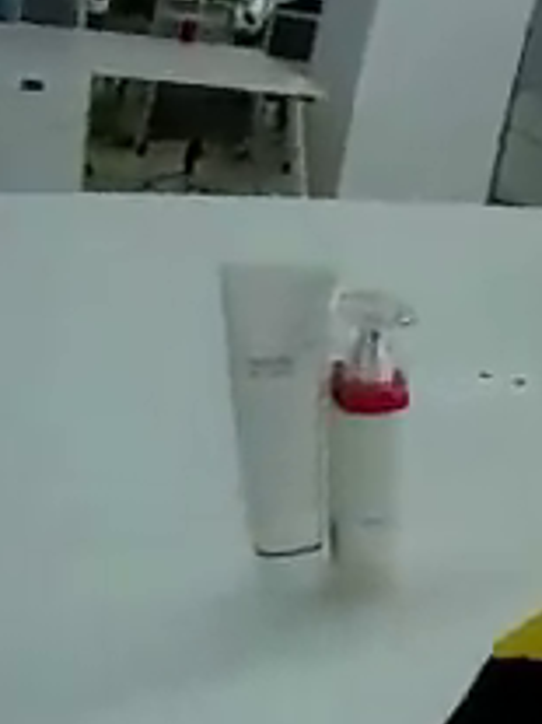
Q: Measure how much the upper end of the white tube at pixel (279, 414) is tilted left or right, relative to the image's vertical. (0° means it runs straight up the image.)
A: 3 degrees left
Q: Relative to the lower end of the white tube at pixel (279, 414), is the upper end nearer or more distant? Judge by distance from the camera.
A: nearer
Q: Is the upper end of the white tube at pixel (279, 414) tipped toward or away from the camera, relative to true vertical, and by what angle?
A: 2 degrees away
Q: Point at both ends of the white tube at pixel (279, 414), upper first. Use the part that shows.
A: (279, 266) and (292, 562)
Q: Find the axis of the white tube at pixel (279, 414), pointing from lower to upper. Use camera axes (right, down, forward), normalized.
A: x=0.00, y=-0.91, z=-0.42
